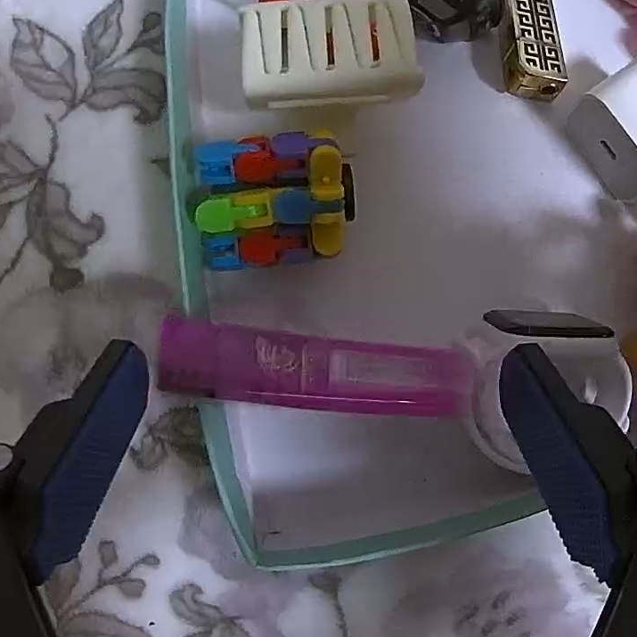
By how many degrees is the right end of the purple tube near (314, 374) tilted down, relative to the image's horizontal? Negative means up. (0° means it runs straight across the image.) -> 7
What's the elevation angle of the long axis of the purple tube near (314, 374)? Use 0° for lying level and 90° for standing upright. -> 13 deg
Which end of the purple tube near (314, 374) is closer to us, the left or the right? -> the left end
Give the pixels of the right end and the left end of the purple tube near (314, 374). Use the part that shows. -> (471, 387) and (158, 351)
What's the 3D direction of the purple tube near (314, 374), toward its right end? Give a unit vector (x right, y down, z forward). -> x=0.96, y=0.14, z=0.26
